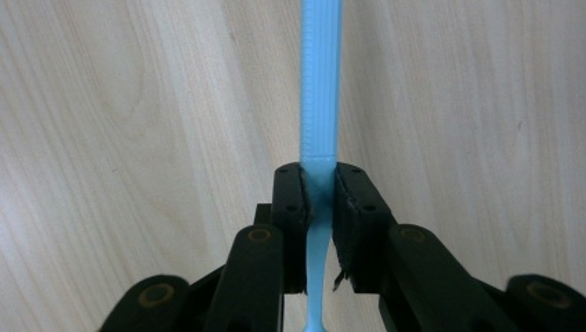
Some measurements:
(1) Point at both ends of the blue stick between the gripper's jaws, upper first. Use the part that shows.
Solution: (x=321, y=0) and (x=315, y=331)
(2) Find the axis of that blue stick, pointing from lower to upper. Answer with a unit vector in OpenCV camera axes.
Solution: x=-0.01, y=-0.96, z=-0.26
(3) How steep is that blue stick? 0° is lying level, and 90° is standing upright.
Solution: 5 degrees
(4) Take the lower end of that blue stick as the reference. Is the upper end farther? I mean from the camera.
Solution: no
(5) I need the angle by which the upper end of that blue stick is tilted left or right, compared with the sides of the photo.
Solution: 1 degree right
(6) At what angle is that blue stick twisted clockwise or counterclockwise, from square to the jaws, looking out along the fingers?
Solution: 0 degrees
